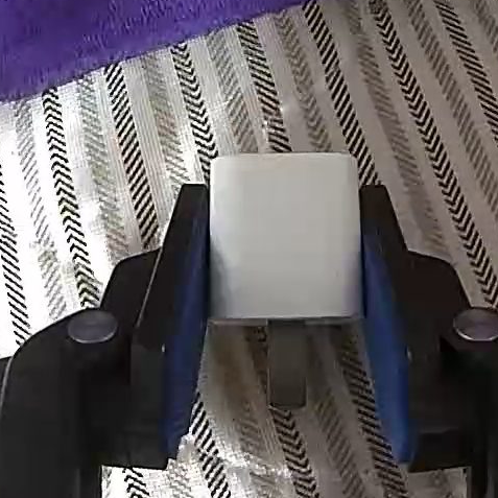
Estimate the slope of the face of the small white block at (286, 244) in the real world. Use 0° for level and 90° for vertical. 3 degrees.
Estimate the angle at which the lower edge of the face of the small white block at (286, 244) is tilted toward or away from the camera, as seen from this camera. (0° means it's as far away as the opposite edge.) 7 degrees toward.
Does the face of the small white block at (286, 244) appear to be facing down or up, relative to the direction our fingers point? Up.
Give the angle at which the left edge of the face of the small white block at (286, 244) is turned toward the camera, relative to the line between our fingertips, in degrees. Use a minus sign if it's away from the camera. 1
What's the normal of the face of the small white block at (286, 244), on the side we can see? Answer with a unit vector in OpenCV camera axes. [-0.02, -0.12, -0.99]
